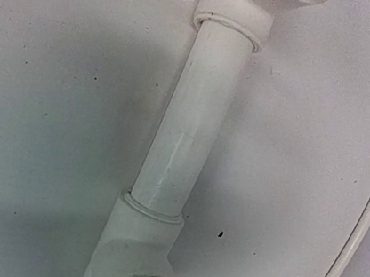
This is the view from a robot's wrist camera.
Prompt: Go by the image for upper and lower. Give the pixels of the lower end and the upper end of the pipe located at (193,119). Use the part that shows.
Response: (154,211) and (228,26)

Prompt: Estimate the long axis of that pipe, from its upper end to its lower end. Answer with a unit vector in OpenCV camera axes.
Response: x=-0.39, y=0.92, z=0.04

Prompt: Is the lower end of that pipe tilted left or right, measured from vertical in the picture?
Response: Left

